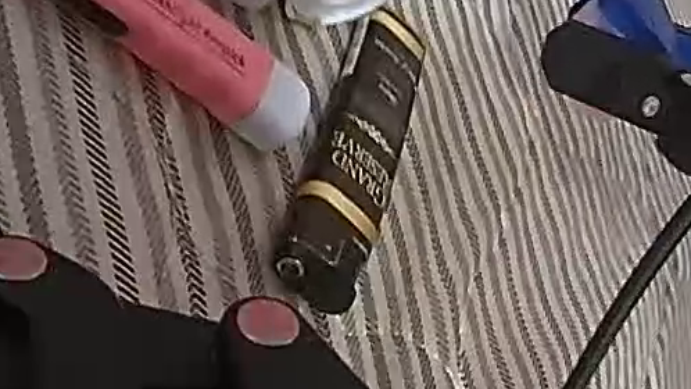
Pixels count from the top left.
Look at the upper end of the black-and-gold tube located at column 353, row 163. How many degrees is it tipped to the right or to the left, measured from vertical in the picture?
18 degrees to the right.
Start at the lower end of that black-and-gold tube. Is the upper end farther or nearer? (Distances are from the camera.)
Farther.
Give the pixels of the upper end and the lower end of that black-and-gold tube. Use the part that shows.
column 394, row 10 and column 298, row 312
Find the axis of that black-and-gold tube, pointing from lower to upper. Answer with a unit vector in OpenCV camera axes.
x=0.24, y=-0.77, z=0.59
